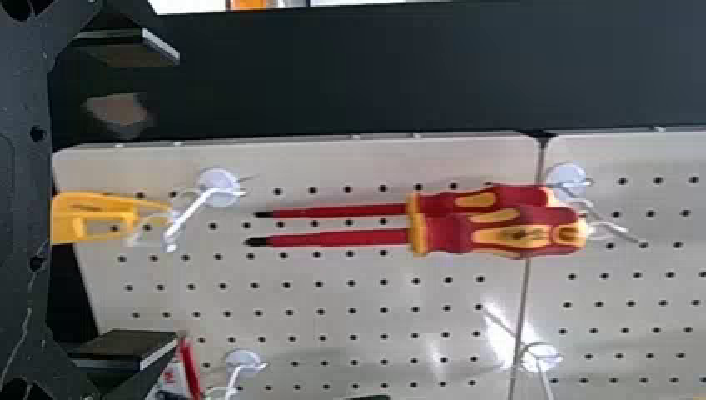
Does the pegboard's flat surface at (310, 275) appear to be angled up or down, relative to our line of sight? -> Down.
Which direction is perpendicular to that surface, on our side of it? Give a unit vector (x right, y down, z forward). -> x=0.00, y=0.29, z=-0.96
